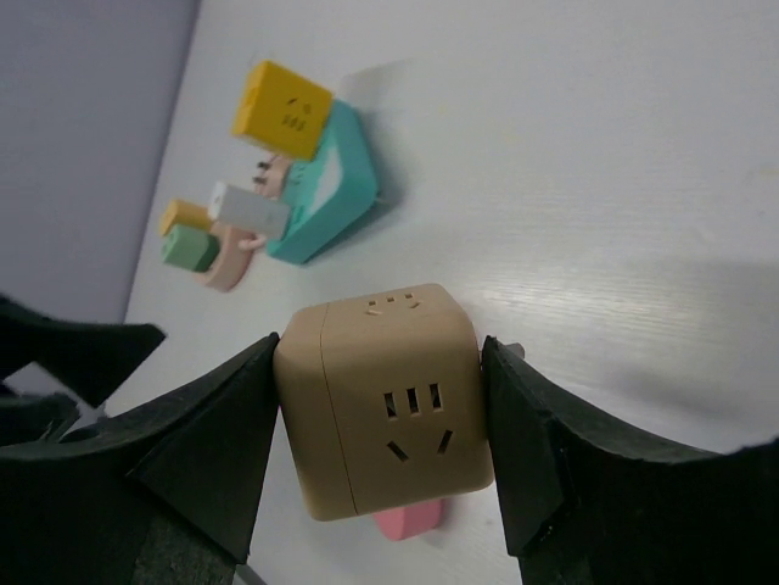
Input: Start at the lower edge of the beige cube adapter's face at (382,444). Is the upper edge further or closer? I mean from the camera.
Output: closer
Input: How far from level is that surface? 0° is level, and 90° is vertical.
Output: 52 degrees
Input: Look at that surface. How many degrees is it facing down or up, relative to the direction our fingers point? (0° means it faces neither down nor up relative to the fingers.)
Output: 40 degrees up
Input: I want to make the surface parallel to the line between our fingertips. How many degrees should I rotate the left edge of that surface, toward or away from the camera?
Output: turn it 5 degrees away from the camera
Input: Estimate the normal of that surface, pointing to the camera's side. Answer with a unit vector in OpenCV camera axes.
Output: [0.05, 0.18, -0.98]
